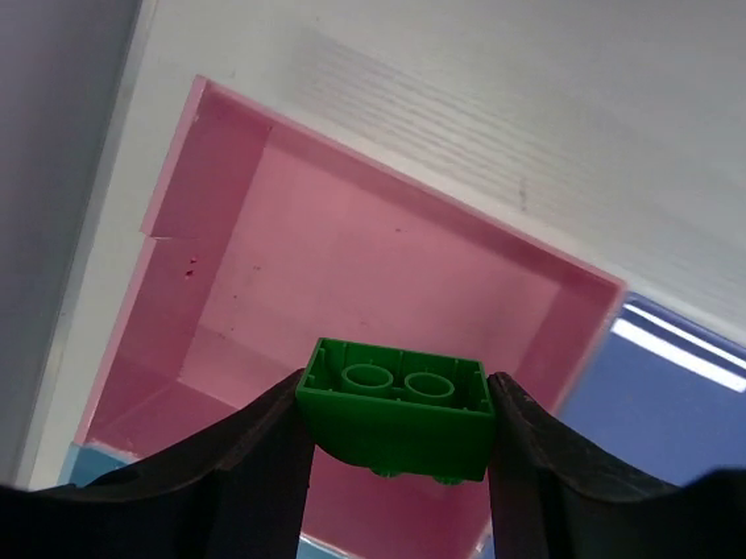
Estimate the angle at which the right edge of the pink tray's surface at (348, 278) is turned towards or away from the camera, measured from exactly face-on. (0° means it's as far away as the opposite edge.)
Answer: 11° towards
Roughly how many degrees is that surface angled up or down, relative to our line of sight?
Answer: 7° down
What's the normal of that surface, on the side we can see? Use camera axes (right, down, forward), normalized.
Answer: (-0.14, 0.12, -0.98)
